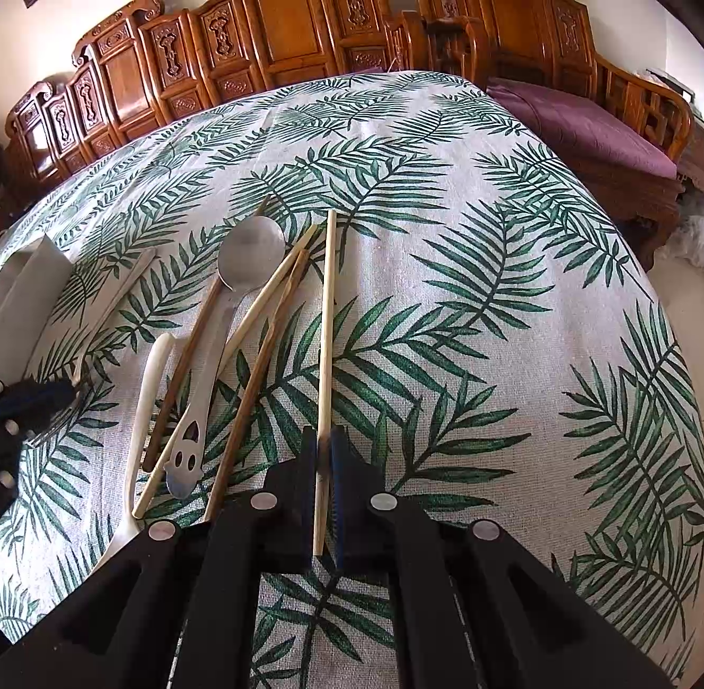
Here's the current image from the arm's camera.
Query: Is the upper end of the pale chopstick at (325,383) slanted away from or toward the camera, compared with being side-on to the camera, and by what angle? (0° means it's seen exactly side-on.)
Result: away from the camera by 36 degrees
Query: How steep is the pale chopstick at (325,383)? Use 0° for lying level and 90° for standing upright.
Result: 1 degree
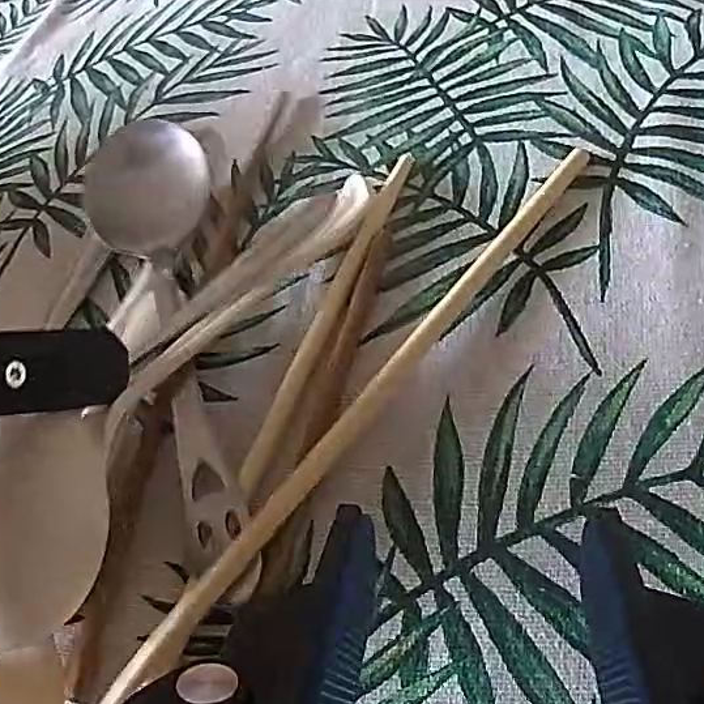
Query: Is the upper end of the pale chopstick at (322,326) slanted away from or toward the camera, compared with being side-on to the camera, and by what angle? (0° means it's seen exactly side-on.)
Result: away from the camera by 30 degrees
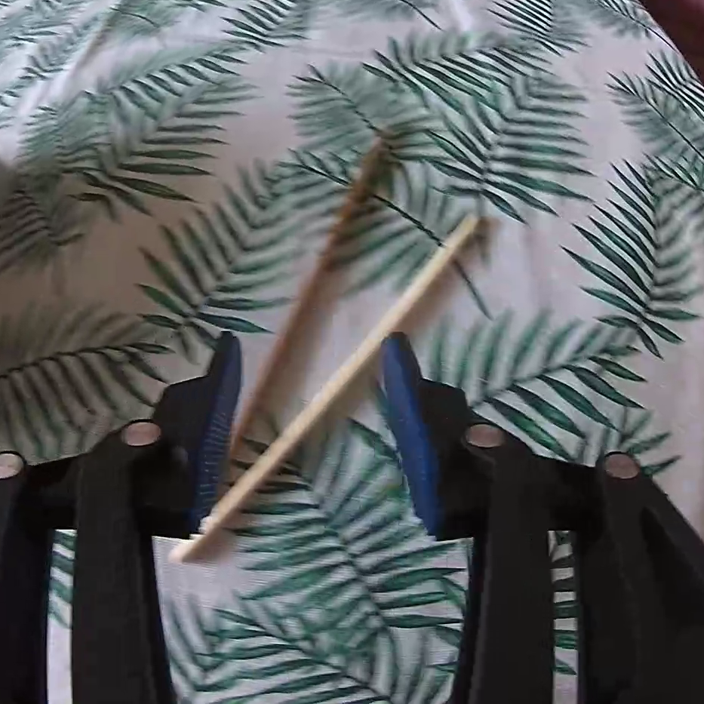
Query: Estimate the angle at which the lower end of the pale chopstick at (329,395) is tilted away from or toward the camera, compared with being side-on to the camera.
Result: toward the camera by 11 degrees
